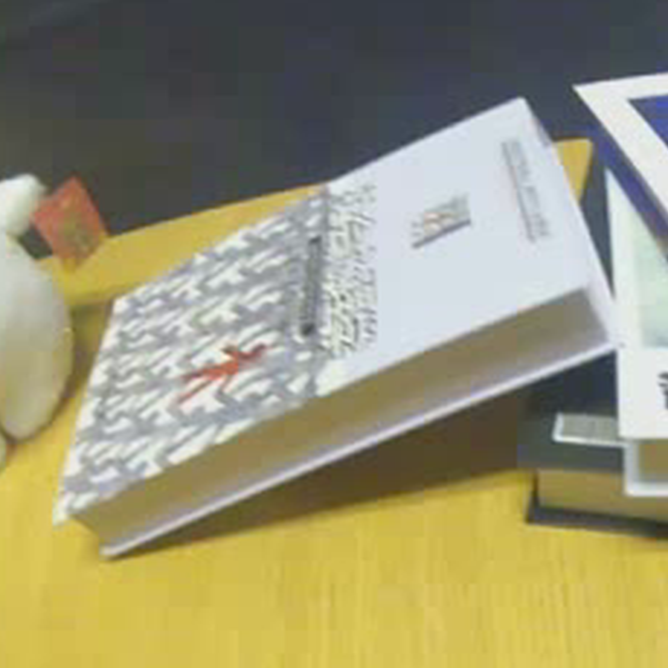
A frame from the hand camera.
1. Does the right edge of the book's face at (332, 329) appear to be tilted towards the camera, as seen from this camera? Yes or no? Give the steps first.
Normal (right, down, forward): (-0.56, -0.65, -0.52)
Result: yes
